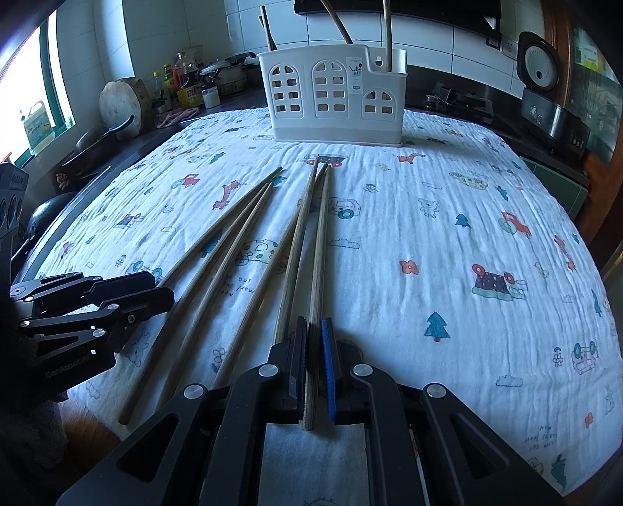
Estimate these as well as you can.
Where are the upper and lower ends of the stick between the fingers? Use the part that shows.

(x=325, y=170) and (x=306, y=430)

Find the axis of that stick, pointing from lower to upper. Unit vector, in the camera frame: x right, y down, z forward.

[0.07, -0.74, 0.67]

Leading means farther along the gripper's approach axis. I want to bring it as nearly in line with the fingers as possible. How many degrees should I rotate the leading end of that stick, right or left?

Turn it 5 degrees left.

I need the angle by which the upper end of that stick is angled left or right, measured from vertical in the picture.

4 degrees right.

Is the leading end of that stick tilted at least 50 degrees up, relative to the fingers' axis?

No.

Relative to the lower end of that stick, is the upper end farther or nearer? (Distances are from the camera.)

Farther.

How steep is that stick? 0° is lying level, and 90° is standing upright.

1 degree.

